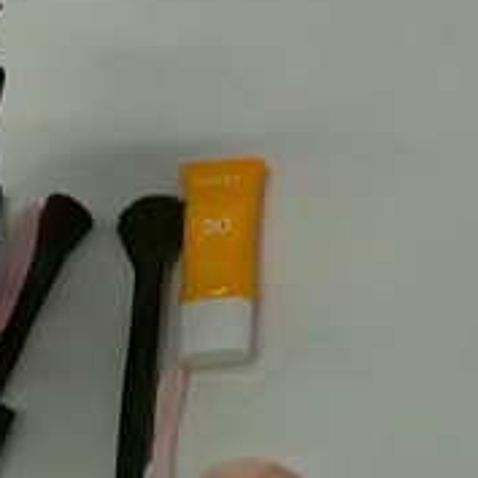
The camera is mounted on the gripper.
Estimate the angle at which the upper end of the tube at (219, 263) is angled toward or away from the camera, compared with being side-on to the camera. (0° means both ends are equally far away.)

away by 33°

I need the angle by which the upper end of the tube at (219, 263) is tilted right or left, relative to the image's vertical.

right by 2°

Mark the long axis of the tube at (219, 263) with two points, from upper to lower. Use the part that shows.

(222, 159) and (215, 369)

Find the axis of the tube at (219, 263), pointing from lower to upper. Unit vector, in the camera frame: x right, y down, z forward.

[0.02, -0.83, 0.56]

